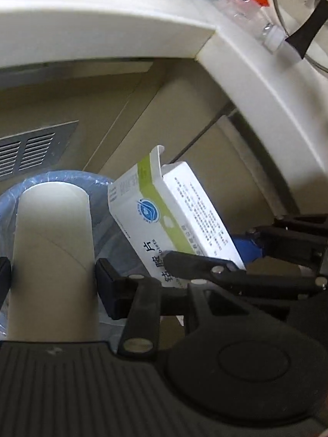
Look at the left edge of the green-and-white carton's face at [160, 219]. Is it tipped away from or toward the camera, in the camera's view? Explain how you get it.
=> Normal (right, down, forward): x=-0.55, y=0.44, z=-0.71
Result: away from the camera
